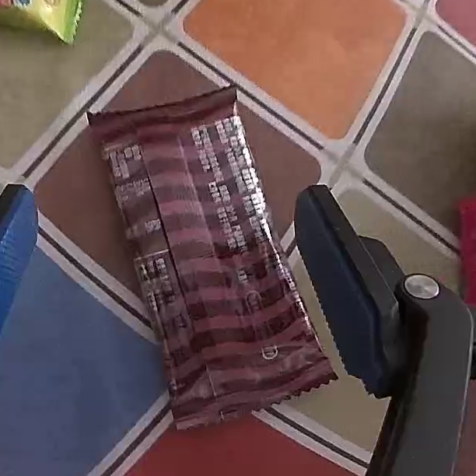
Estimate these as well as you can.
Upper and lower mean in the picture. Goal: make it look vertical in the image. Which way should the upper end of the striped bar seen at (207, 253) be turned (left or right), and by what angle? turn it right by 16°
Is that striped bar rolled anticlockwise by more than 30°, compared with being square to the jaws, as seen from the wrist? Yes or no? no
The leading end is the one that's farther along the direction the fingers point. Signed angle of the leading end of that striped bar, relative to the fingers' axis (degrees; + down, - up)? -48
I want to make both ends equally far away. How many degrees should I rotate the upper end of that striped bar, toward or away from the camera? turn it toward the camera by 3°
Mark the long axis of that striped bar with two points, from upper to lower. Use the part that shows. (161, 90) and (254, 414)
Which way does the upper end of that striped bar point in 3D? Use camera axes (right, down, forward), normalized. (-0.29, -0.96, 0.06)
